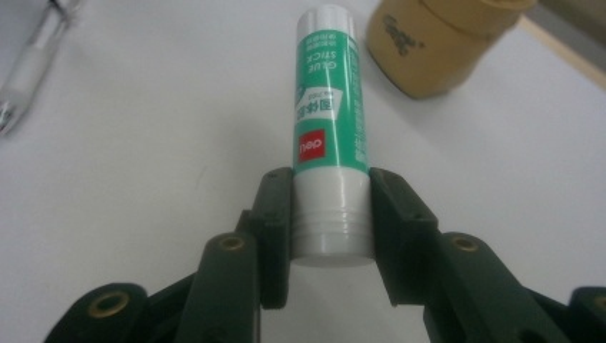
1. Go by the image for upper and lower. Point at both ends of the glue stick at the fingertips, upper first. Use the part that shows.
[324, 5] and [335, 266]
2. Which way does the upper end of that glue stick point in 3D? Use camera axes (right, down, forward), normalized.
(0.00, -0.91, 0.41)
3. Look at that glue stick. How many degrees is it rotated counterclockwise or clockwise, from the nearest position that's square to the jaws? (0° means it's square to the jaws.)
0°
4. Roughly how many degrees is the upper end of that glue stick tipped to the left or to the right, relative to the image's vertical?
2° left
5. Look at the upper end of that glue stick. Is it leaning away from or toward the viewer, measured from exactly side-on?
Away
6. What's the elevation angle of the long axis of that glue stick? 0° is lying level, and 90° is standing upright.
6°
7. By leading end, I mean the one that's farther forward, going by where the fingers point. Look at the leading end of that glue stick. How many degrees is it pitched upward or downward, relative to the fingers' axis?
48° up
